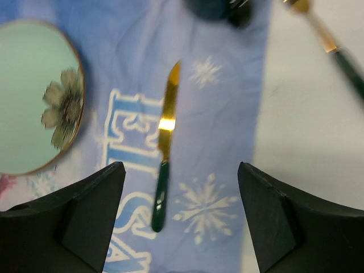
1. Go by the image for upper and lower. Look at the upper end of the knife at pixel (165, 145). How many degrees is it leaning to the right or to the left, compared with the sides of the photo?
5 degrees to the right
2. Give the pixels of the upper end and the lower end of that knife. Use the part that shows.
(173, 61) and (158, 232)
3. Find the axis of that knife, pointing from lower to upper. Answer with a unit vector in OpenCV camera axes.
x=0.09, y=-1.00, z=0.02
